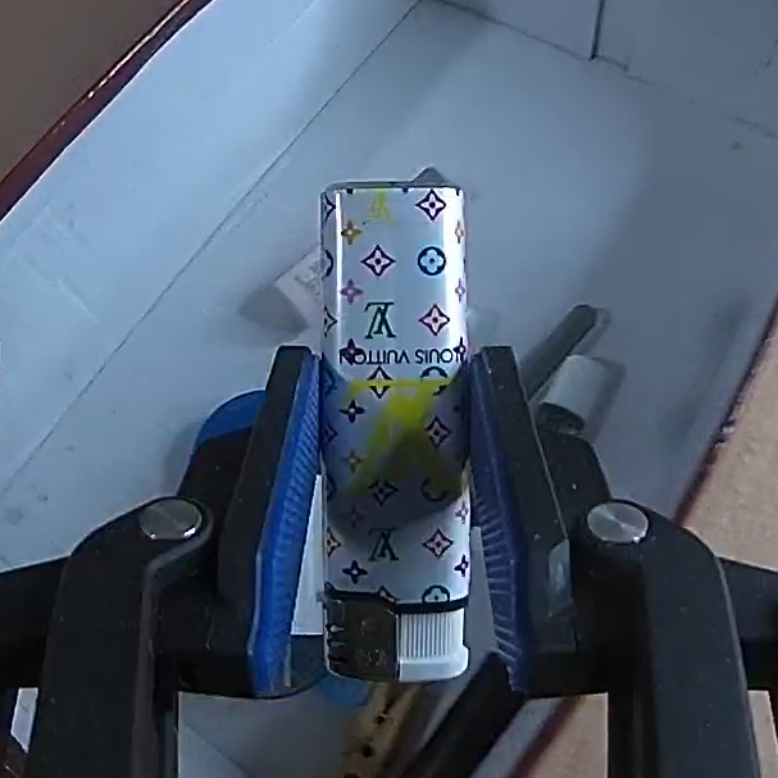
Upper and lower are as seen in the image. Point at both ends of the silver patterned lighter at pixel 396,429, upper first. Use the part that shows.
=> 393,172 and 399,683
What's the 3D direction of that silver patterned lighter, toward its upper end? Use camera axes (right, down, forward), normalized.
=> x=-0.01, y=-1.00, z=-0.02
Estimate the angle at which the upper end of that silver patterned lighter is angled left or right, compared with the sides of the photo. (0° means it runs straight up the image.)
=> 1° left
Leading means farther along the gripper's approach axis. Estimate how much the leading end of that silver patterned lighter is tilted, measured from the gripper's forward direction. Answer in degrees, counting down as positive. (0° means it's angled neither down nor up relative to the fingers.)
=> -60
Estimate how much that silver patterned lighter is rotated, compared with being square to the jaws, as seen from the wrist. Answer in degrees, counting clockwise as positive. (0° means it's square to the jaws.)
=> -1
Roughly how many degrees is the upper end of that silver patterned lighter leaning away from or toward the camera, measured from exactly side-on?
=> 4° toward the camera
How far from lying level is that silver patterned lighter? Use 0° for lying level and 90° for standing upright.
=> 20°
